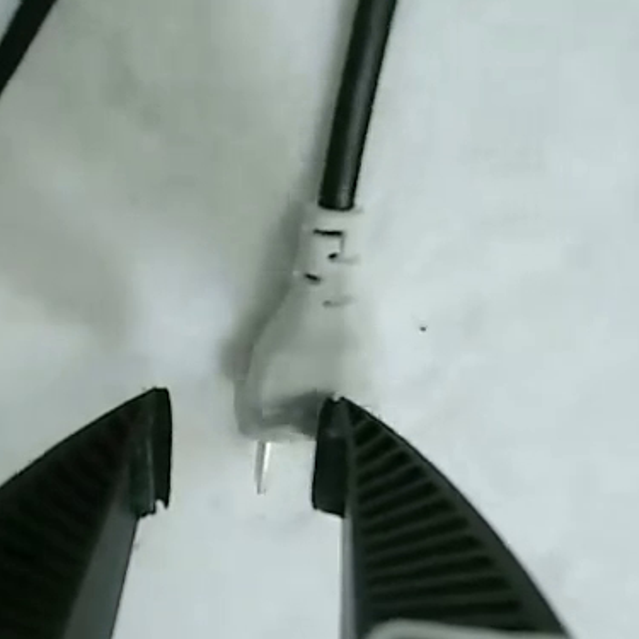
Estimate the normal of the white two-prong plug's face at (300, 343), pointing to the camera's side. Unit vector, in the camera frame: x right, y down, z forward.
(0.07, 0.56, -0.83)
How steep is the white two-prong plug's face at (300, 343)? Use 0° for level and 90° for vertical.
1°
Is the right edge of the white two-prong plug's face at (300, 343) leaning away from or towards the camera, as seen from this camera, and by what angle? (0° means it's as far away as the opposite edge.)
Away from the camera by 3°
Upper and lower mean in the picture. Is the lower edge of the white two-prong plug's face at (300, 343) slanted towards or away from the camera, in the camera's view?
Away from the camera
